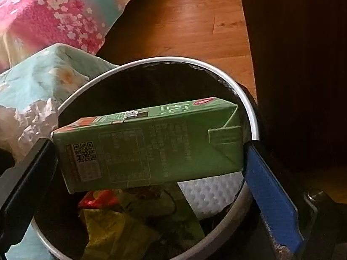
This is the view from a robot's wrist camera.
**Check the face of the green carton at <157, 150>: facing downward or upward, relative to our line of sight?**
Down.

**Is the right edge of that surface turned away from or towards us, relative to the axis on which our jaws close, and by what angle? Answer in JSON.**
{"direction": "towards", "degrees": 3}

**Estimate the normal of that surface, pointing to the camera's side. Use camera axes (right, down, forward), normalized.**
[0.05, 0.24, -0.97]

